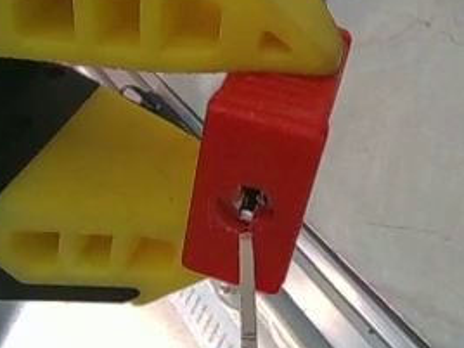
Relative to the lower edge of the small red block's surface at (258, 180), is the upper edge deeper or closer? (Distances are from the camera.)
Closer
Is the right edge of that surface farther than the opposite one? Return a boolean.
False
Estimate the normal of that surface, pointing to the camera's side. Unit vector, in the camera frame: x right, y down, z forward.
[-0.26, 0.55, -0.80]
